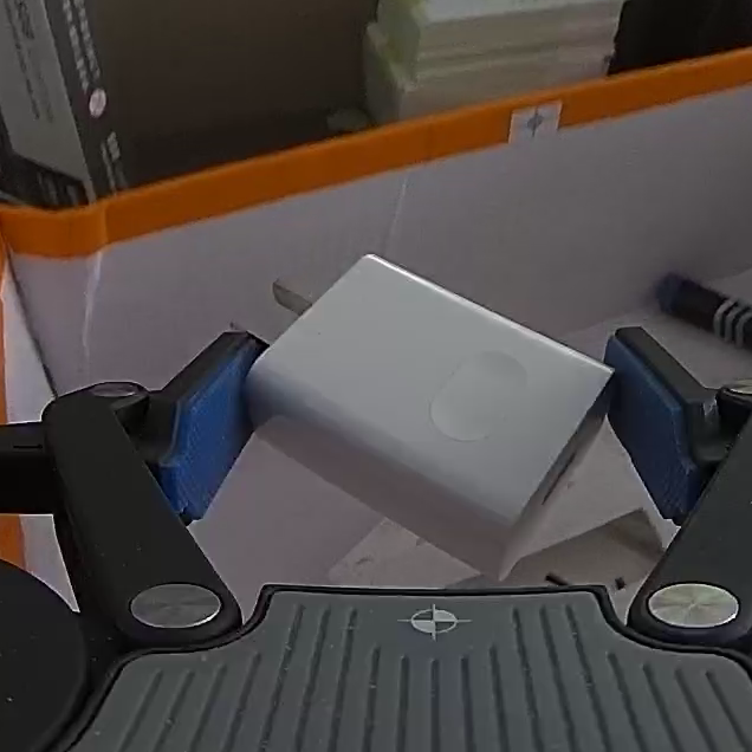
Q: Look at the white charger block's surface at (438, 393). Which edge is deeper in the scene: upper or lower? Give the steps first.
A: Normal (right, down, forward): [-0.12, -0.55, -0.83]
Result: The upper edge.
